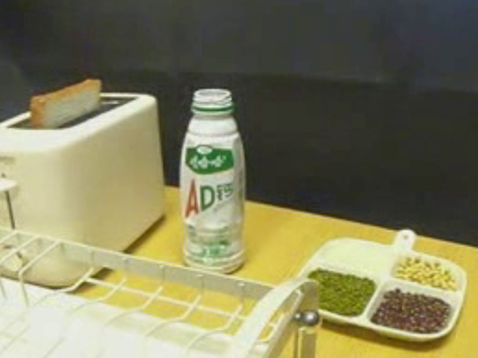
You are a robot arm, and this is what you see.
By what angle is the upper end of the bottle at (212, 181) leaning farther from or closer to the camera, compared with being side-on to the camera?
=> Closer to the camera by 16 degrees.
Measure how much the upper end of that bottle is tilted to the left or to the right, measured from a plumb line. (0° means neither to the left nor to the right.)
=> To the right by 1 degree.
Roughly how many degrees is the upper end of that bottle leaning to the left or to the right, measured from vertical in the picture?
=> 0 degrees.
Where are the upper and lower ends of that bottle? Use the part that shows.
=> (212, 89) and (213, 273)
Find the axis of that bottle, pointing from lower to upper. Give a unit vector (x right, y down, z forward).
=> x=0.01, y=-0.96, z=-0.27
